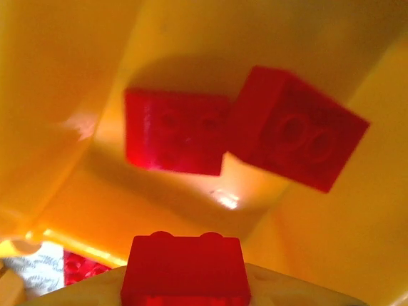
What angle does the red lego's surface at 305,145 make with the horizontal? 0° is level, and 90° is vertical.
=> 15°
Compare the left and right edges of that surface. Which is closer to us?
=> The left edge
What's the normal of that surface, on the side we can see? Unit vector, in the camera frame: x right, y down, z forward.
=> [0.23, 0.31, -0.92]
